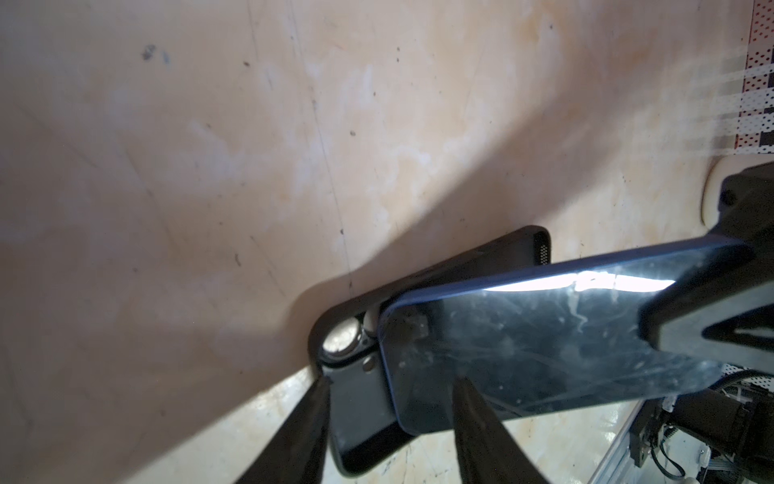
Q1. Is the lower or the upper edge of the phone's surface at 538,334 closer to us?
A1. the upper edge

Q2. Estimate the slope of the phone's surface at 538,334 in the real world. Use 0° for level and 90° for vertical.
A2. 29 degrees

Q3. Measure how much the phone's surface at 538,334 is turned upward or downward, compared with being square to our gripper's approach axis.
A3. 8 degrees upward

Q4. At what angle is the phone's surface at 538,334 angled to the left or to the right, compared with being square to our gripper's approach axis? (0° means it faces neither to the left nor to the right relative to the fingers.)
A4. 2 degrees to the right

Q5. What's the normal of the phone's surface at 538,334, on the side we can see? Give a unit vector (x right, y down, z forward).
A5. (0.03, 0.34, -0.94)

